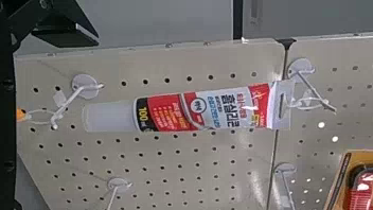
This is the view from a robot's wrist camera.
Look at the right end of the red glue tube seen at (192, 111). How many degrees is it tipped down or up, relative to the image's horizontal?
Up by 4 degrees.
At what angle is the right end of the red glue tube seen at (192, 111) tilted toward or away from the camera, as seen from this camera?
Toward by 2 degrees.
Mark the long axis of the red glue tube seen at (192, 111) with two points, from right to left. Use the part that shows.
(294, 103) and (83, 120)
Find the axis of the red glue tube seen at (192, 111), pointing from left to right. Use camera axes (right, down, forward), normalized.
(1.00, -0.08, -0.05)
